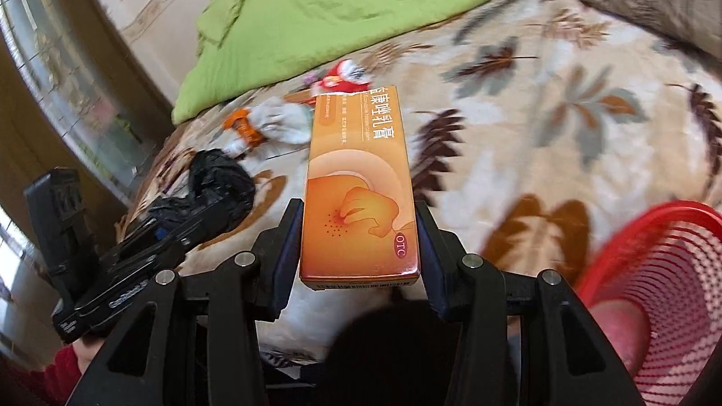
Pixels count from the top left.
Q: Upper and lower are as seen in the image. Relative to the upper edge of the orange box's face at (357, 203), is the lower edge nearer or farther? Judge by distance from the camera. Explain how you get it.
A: Normal (right, down, forward): x=-0.09, y=-0.34, z=-0.94
Result: Nearer.
